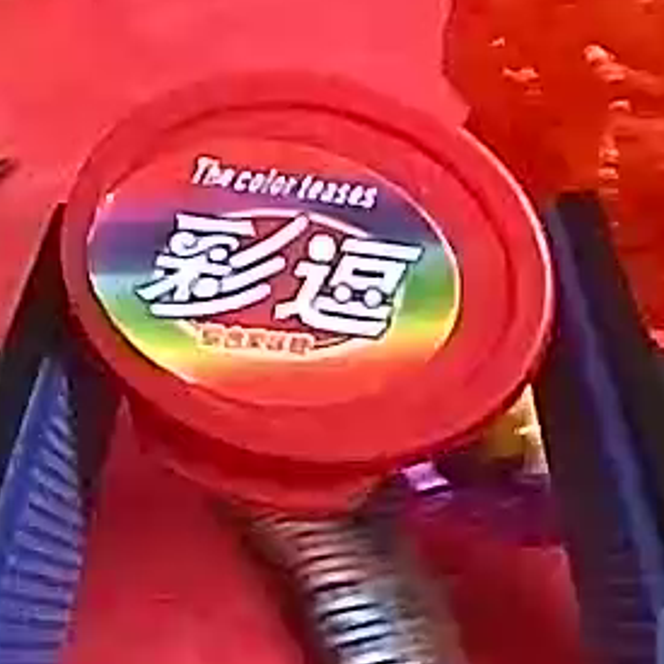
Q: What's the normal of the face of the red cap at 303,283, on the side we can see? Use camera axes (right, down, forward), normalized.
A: (0.11, -0.58, -0.80)
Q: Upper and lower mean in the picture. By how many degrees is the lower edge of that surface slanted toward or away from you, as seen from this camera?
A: toward me by 38 degrees
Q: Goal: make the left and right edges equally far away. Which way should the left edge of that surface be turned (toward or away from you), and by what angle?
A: turn it away from me by 7 degrees
